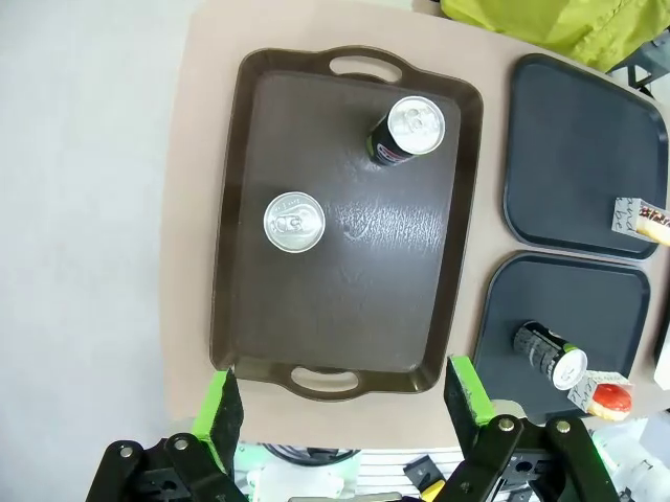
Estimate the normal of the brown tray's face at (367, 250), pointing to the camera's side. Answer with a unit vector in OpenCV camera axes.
(0.05, 0.15, -0.99)
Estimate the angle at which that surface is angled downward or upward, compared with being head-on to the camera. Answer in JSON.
{"direction": "down", "degrees": 8}
